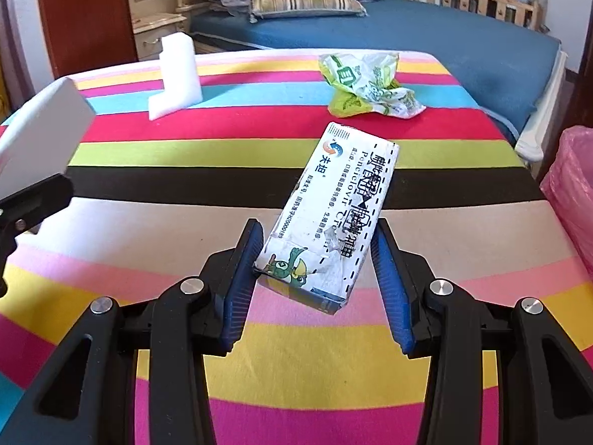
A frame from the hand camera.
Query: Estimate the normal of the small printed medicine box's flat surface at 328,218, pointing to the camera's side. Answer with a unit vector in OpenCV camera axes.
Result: x=-0.02, y=-0.38, z=-0.92
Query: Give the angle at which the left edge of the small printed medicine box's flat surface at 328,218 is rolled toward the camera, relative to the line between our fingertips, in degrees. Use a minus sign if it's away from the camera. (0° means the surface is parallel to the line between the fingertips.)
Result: 2
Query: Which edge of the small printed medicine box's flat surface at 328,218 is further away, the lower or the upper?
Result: Upper
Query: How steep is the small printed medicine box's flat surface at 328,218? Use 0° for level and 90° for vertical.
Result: 20°
